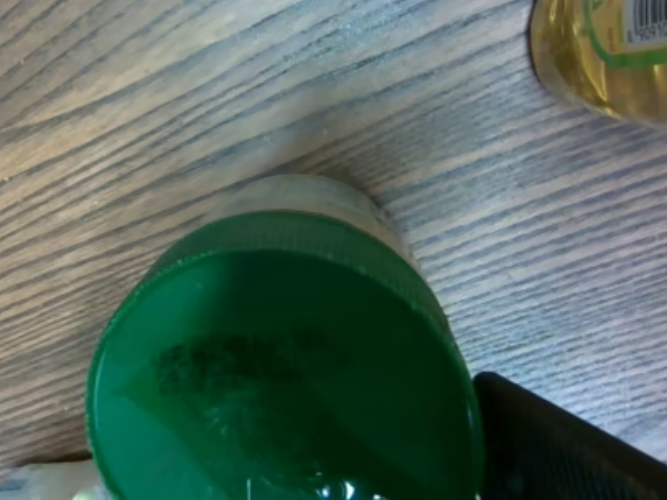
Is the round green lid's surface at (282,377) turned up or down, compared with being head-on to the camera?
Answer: Down
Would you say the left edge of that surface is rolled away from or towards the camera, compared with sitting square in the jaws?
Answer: Away
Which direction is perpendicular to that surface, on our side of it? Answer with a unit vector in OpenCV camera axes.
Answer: x=0.03, y=0.21, z=-0.98
